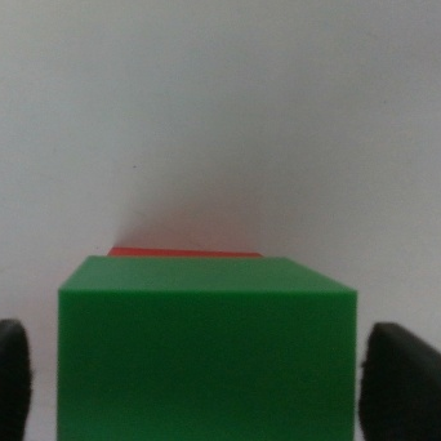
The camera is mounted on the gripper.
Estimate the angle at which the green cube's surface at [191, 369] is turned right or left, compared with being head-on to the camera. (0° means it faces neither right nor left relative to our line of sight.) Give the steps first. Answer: Normal (right, down, forward): (0.16, 0.00, -0.99)
Result: 7° right
